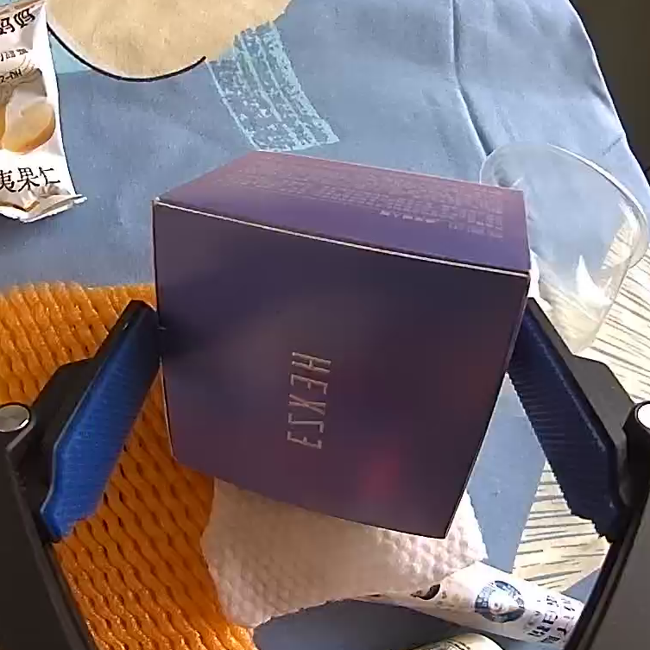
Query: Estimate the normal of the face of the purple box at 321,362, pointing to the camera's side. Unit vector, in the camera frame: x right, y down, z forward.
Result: [-0.28, 0.49, -0.82]
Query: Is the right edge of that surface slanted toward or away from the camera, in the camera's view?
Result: Toward the camera.
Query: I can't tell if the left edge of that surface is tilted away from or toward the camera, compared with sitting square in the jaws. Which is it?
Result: Away from the camera.
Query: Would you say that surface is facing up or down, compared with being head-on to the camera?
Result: Down.
